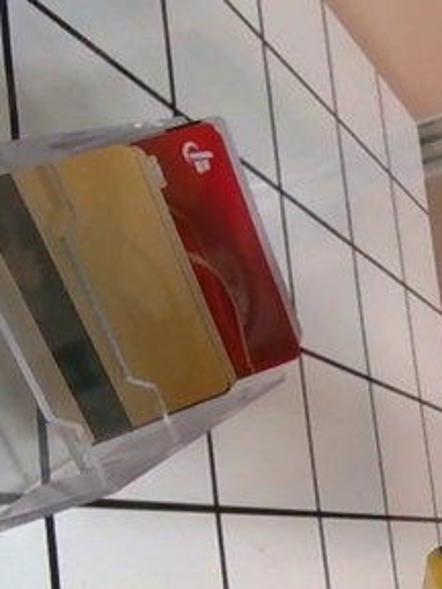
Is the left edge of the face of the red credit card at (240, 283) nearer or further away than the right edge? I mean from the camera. nearer
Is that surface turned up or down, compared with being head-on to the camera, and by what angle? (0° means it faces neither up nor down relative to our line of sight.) 7° up
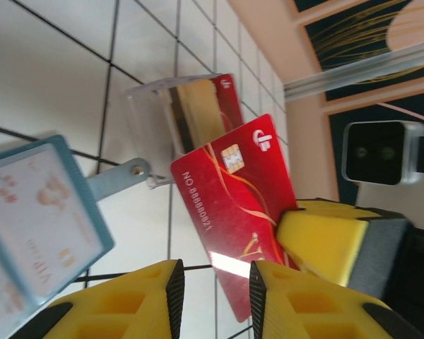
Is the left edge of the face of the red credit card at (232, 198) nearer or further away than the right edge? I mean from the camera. nearer
